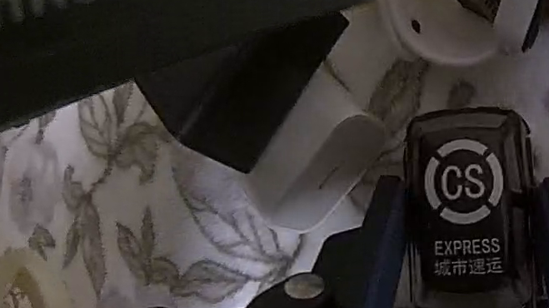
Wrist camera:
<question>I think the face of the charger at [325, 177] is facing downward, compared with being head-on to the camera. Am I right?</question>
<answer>yes</answer>
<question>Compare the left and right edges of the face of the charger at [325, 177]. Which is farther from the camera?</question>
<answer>right</answer>
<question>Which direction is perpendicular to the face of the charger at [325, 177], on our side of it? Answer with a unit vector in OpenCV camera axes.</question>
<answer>(0.49, 0.63, -0.60)</answer>
